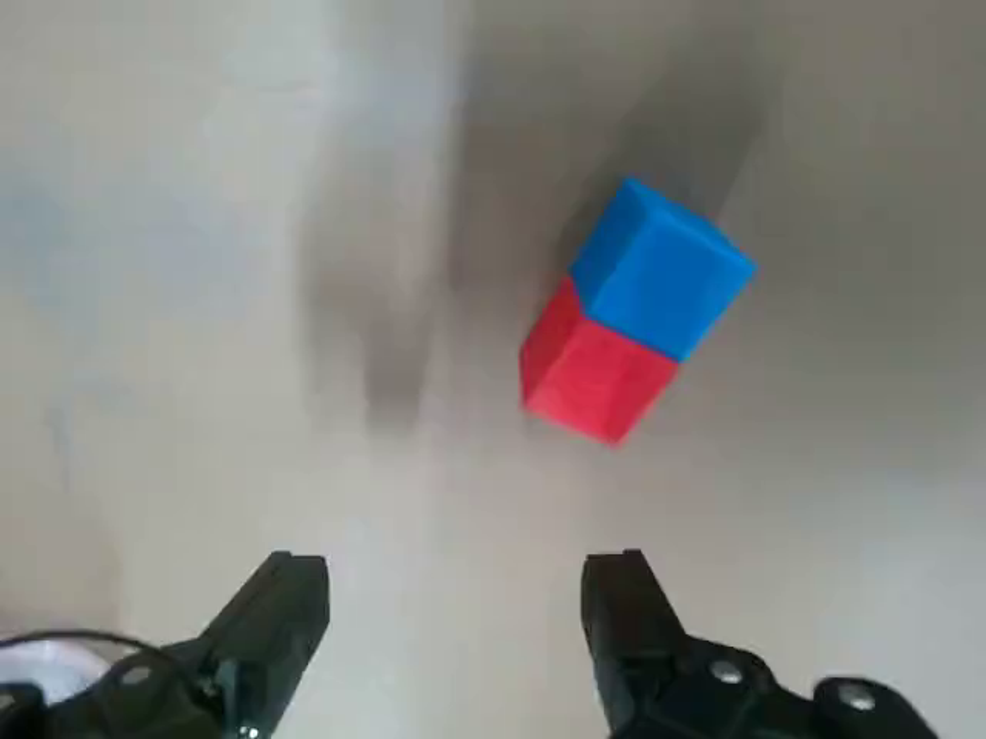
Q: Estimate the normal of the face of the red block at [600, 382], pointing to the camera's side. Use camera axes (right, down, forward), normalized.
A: [-0.03, 0.48, -0.87]
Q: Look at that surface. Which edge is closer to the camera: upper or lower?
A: upper
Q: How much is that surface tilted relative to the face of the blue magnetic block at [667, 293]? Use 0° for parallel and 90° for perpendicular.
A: 2 degrees
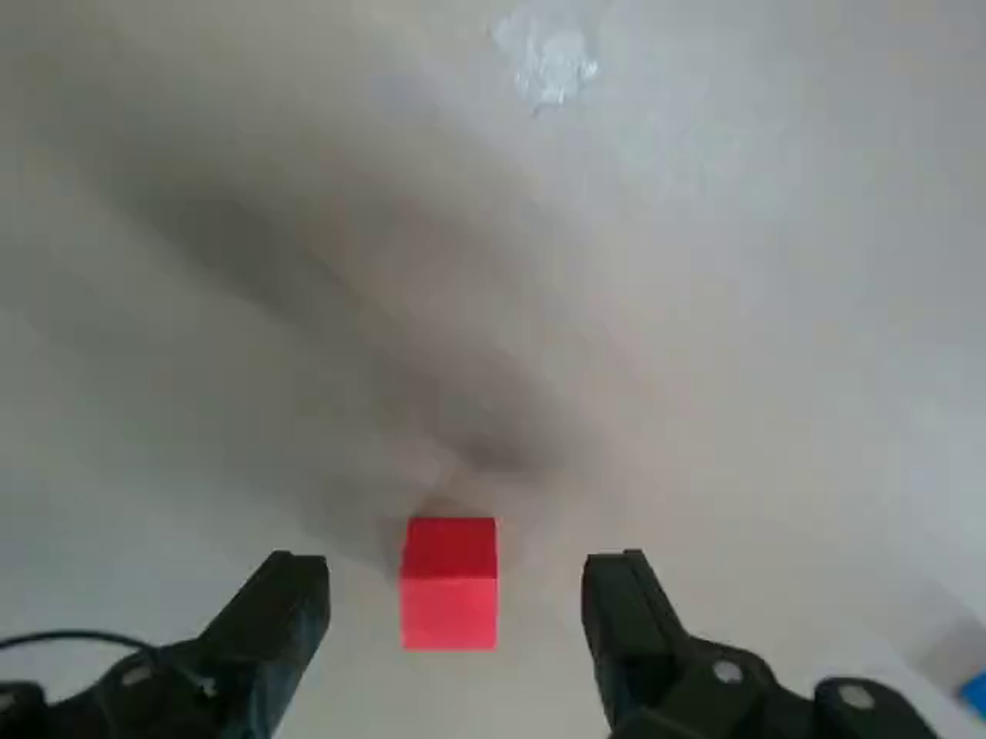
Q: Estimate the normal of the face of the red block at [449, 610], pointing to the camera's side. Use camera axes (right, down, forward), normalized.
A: [0.02, 0.36, -0.93]
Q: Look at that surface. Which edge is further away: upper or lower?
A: lower
